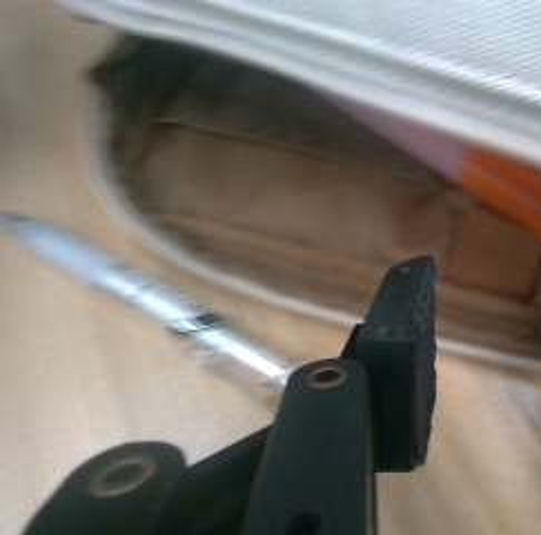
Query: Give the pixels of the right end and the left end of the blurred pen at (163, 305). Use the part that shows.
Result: (288, 378) and (3, 213)
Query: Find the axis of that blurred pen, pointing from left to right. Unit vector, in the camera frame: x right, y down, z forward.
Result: (0.72, 0.40, -0.57)
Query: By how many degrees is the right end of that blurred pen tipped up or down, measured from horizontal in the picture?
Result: Down by 30°
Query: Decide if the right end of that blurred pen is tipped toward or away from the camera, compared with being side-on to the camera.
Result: Toward the camera
